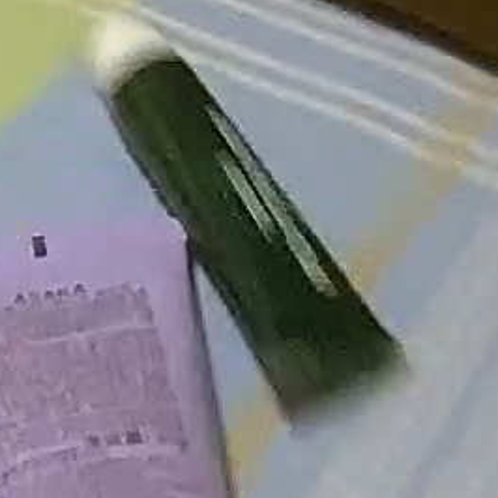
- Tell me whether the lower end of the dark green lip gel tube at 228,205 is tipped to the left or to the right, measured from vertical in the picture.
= to the right
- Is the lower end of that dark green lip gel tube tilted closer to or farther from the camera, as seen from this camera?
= closer to the camera
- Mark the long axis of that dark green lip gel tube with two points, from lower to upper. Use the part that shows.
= 351,392 and 102,21
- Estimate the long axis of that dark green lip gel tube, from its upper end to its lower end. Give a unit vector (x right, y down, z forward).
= x=0.49, y=0.75, z=-0.45
